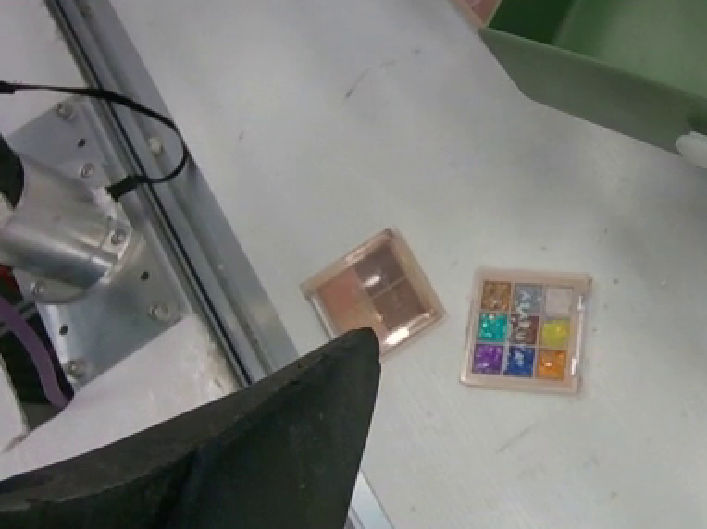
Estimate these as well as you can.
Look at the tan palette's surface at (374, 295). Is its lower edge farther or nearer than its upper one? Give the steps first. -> Normal (right, down, forward): x=-0.41, y=-0.27, z=-0.87
Result: nearer
